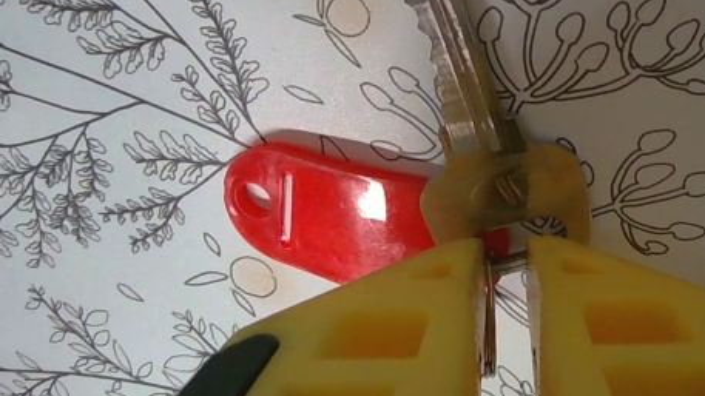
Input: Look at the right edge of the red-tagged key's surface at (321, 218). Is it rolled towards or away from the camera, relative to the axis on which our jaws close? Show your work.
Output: Normal (right, down, forward): x=-0.41, y=0.47, z=-0.78
Line between the fingertips: x=0.97, y=0.01, z=-0.23
Result: Towards the camera.
